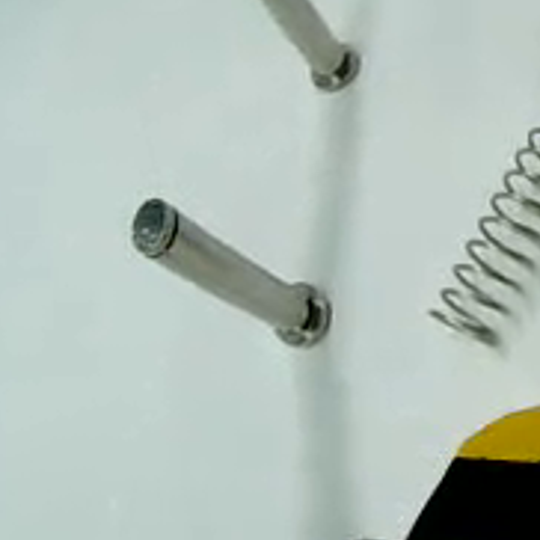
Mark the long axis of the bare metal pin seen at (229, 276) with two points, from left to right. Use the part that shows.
(136, 214) and (326, 330)
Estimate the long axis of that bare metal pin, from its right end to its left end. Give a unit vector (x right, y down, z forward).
x=-0.57, y=-0.34, z=-0.75
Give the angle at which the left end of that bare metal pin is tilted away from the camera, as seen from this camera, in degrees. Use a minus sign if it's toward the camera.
-47
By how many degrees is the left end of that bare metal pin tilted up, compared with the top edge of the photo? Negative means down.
31
